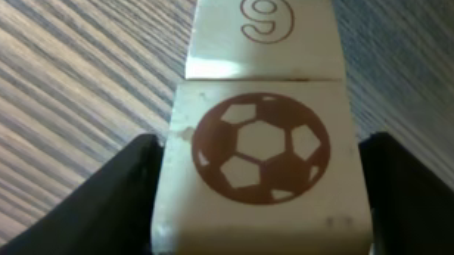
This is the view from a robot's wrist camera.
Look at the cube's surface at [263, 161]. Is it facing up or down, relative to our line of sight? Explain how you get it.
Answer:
Normal (right, down, forward): x=-0.03, y=-0.62, z=-0.79
Result: Up.
